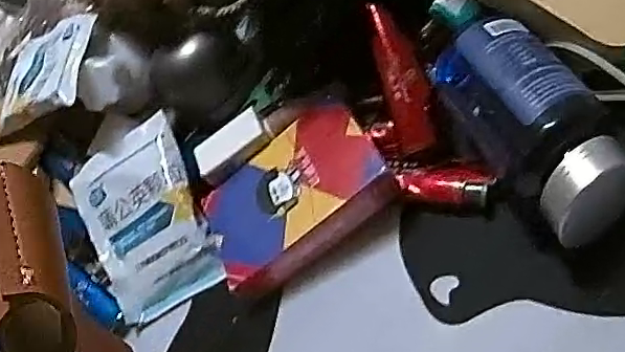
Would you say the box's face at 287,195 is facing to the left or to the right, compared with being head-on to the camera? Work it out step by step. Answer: Normal (right, down, forward): [-0.52, -0.44, -0.73]
Result: to the left
